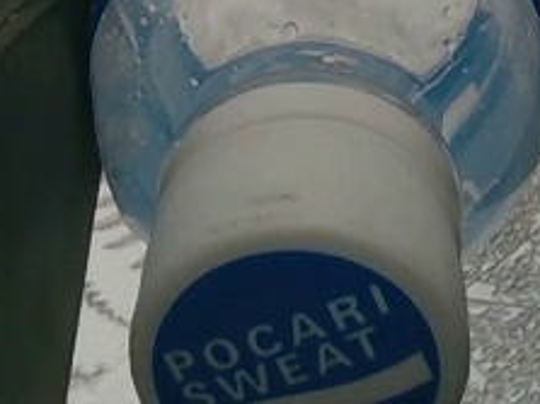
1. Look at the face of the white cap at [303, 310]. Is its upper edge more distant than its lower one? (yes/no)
no
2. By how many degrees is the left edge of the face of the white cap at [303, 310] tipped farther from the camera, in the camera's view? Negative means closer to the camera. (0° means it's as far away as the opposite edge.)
4
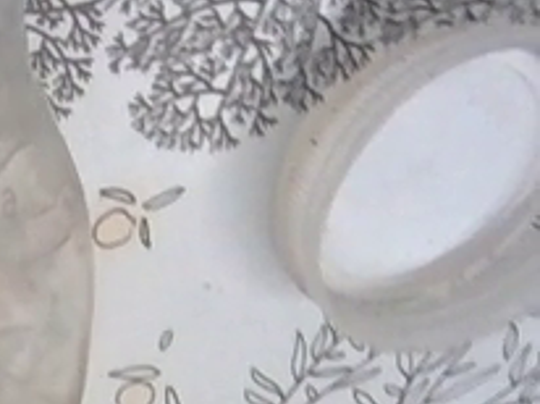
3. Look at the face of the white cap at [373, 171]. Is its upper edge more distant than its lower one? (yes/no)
no
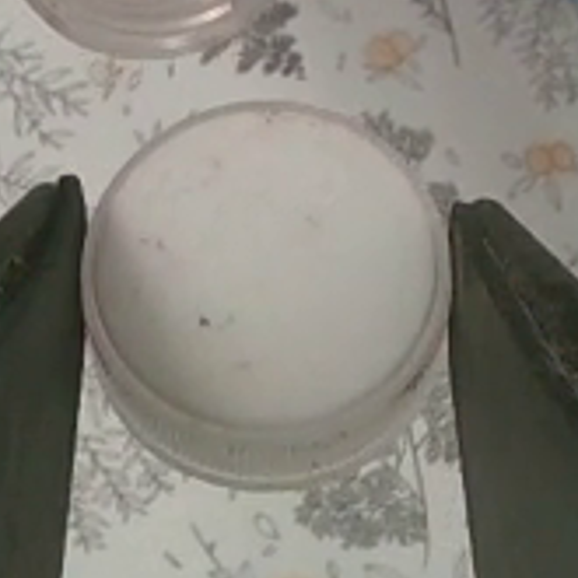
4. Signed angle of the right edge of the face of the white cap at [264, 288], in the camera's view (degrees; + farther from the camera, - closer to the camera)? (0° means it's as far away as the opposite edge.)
1
